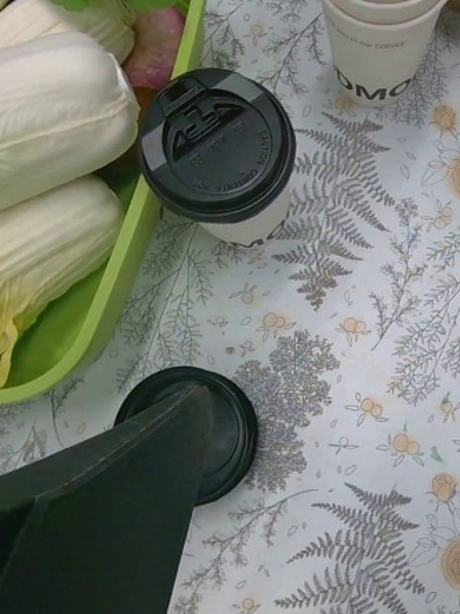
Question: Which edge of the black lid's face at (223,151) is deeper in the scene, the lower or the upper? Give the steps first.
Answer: Normal (right, down, forward): (-0.20, -0.20, -0.96)
Result: Upper

